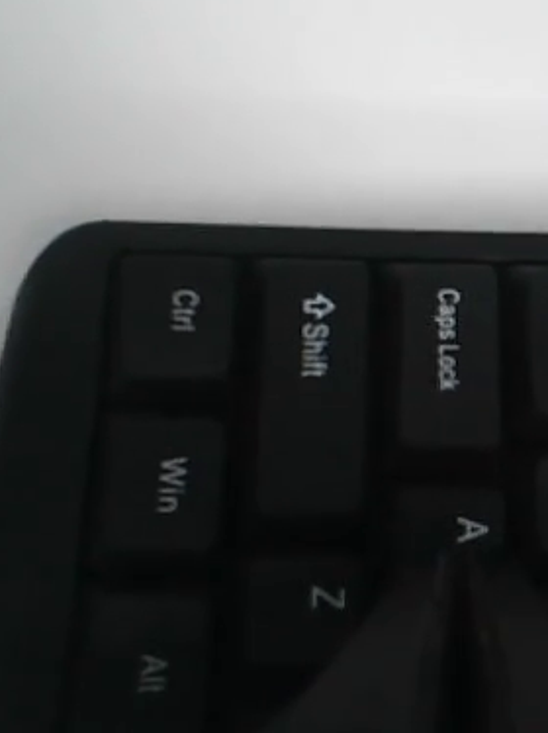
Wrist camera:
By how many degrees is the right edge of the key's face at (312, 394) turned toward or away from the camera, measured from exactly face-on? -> 3° toward
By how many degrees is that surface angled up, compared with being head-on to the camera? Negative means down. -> 19
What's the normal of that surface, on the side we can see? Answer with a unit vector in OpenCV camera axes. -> (-0.09, -0.35, -0.93)
